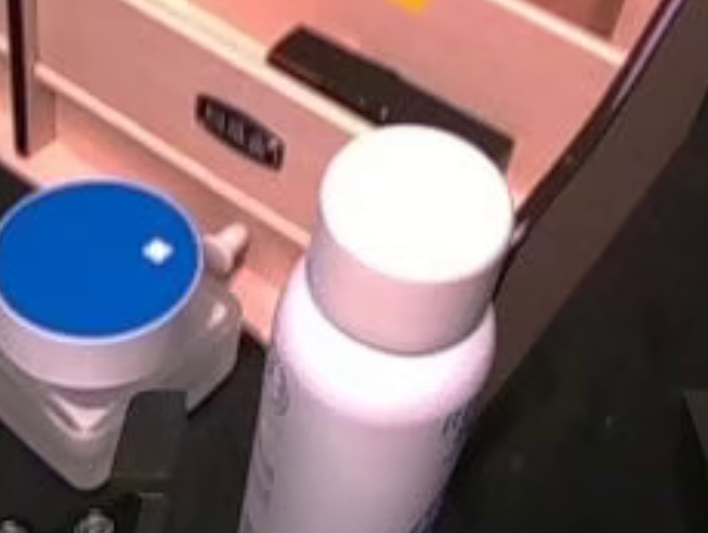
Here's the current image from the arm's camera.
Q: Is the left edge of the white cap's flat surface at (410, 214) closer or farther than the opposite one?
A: Closer.
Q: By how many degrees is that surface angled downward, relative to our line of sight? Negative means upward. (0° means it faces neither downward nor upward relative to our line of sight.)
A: -35
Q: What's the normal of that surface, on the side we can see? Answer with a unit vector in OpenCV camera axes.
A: x=0.08, y=-0.53, z=-0.84
